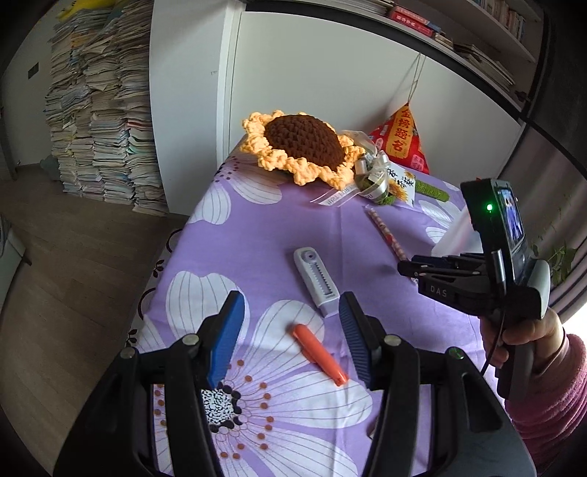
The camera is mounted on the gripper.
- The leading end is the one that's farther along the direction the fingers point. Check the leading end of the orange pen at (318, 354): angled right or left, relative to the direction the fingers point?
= left
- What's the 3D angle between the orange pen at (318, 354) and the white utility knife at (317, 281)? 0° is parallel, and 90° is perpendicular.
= 16 degrees
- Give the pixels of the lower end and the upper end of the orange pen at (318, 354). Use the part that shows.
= (345, 384) and (292, 322)
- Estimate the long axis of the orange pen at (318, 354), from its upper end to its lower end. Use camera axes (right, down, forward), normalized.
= (0.60, 0.65, -0.47)
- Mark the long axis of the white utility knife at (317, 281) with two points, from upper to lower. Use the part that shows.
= (301, 247) and (334, 315)
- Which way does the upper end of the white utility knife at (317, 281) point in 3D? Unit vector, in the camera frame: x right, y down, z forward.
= (-0.37, -0.76, 0.53)
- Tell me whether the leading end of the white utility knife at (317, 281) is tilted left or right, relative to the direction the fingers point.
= left
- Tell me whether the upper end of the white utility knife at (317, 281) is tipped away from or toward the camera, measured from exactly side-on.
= away
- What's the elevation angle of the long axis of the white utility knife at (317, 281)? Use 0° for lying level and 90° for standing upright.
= 2 degrees
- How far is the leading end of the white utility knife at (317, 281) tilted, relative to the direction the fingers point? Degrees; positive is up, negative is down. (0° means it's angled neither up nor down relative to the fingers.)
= 40
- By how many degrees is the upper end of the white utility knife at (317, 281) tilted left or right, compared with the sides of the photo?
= 26 degrees left
